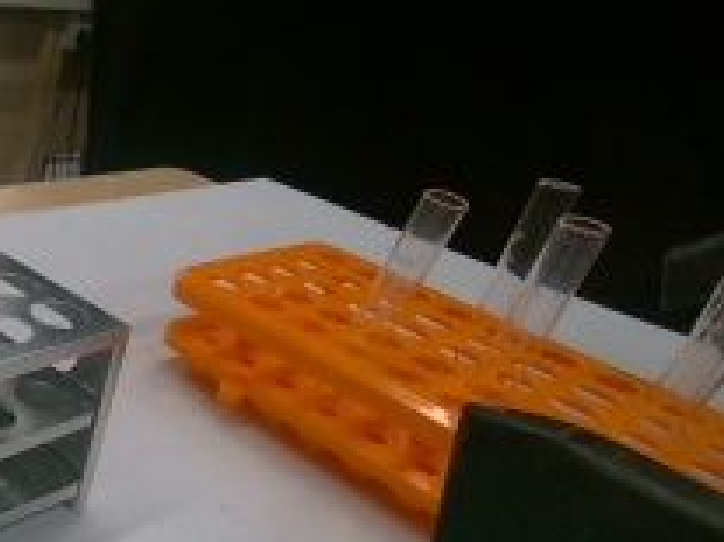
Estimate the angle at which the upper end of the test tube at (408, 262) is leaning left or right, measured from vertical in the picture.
32 degrees right.
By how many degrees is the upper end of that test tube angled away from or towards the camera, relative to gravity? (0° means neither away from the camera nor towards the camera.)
5 degrees towards the camera.
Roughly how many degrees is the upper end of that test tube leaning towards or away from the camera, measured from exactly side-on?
21 degrees towards the camera.
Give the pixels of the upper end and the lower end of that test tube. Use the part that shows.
(451, 192) and (368, 328)
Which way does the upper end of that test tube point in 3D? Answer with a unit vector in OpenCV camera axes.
x=0.41, y=-0.83, z=-0.38
